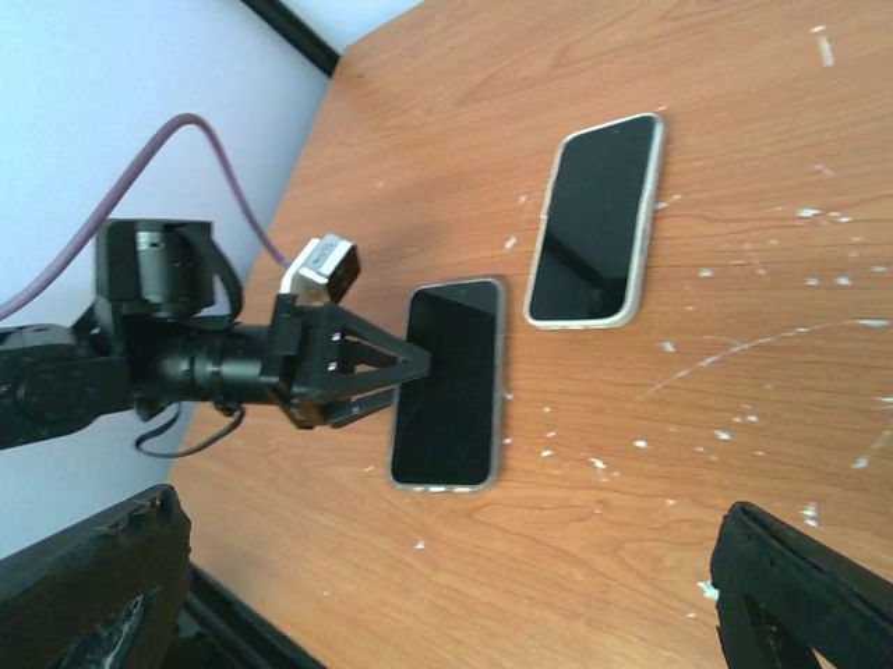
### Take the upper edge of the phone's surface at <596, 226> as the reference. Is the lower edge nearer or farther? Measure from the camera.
nearer

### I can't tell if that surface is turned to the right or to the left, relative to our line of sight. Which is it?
to the left

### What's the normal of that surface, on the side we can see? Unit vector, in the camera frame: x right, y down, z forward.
[-0.65, -0.37, -0.67]

